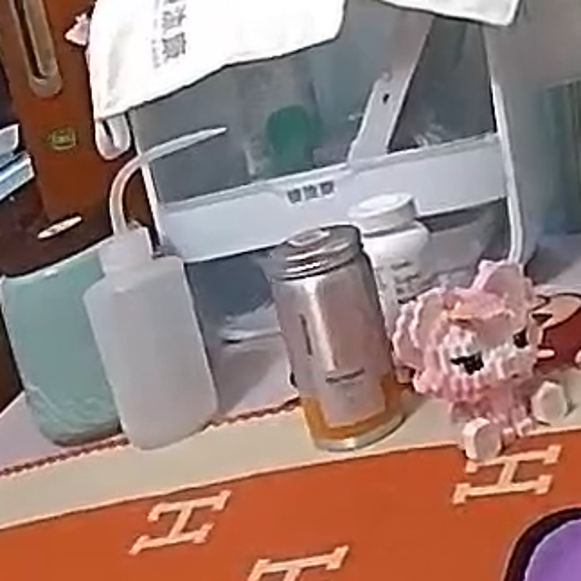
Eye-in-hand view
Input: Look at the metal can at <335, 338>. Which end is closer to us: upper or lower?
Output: the upper end
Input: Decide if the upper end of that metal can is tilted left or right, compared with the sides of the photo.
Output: left
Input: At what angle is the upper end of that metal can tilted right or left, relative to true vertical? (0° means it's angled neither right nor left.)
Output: left by 1°
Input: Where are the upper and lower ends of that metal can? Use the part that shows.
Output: <307, 230> and <365, 445>
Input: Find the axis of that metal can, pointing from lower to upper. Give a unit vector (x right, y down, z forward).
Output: [-0.29, -0.93, -0.21]
